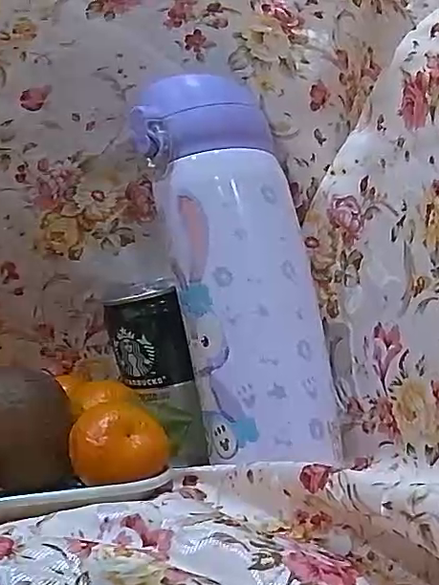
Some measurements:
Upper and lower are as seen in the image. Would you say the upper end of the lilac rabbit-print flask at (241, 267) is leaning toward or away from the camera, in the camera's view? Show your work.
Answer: Ends: upper (189, 72); lower (273, 468)
Axis, lower to upper (right, down, forward): (-0.15, -0.98, 0.10)
Result: away from the camera
